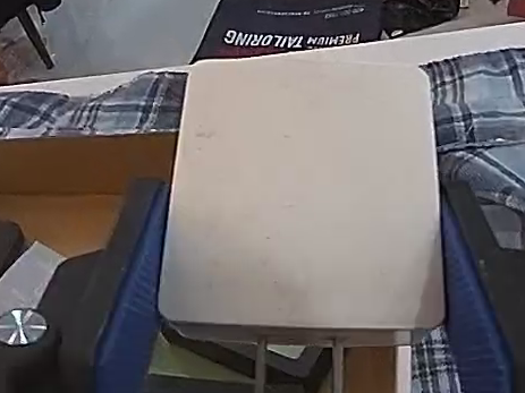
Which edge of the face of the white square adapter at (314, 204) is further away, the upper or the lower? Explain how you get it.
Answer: Normal (right, down, forward): (-0.12, -0.33, -0.94)
Result: the upper edge
